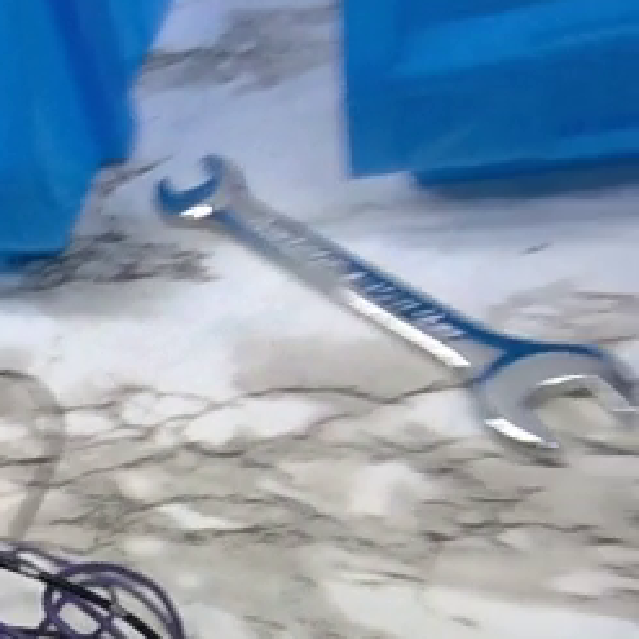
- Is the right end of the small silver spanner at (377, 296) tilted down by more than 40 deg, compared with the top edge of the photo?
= Nope.
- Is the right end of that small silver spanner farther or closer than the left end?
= Closer.
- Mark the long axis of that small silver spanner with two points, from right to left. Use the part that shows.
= (612, 439) and (170, 171)
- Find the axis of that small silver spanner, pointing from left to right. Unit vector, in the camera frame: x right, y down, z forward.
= (0.69, 0.51, -0.52)
